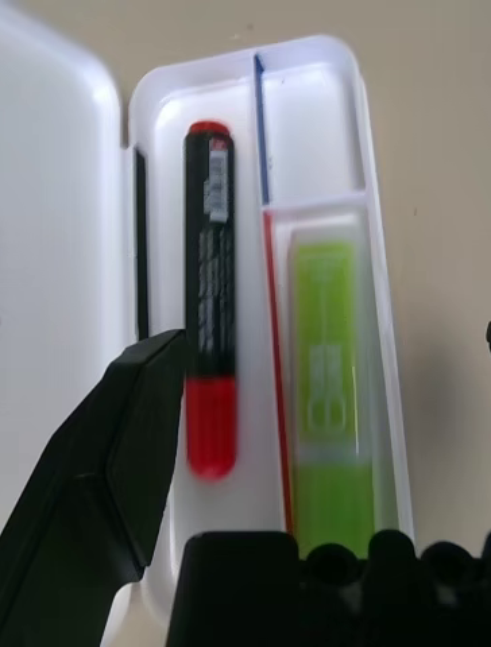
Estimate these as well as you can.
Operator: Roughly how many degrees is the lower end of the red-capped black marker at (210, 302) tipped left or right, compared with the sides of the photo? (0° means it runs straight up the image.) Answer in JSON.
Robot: {"direction": "none", "degrees": 0}
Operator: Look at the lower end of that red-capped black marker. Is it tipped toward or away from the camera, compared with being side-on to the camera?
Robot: toward
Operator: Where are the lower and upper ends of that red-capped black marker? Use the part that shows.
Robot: (212, 479) and (210, 121)
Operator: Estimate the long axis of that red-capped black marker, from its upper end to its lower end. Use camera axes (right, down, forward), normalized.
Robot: [0.02, 0.99, -0.17]
